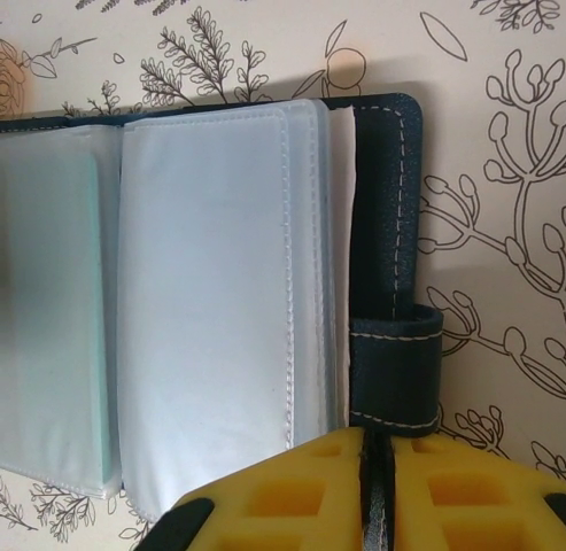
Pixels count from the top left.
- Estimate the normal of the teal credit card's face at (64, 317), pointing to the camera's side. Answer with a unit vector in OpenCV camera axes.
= [-0.56, 0.06, -0.83]
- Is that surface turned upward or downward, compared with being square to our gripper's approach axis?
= Up.
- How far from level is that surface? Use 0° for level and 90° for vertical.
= 2 deg.
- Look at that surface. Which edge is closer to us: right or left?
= The right edge.
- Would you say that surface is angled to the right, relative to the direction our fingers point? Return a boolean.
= False
